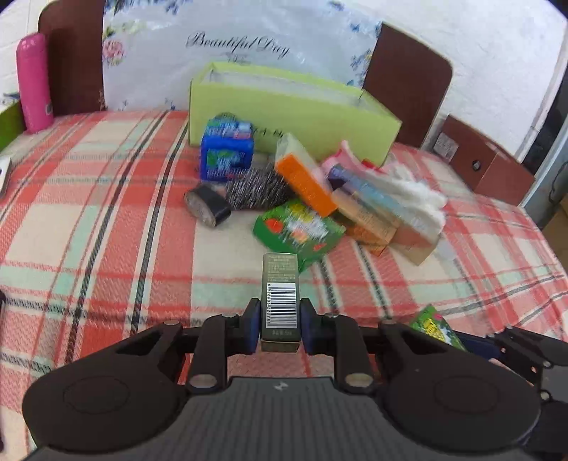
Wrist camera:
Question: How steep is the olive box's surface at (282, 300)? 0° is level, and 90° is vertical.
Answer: 11°

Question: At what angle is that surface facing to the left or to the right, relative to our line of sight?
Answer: Right by 2°

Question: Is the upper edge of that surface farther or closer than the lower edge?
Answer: Farther

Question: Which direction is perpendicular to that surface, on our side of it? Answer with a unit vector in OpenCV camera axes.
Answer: x=0.04, y=-0.70, z=-0.72

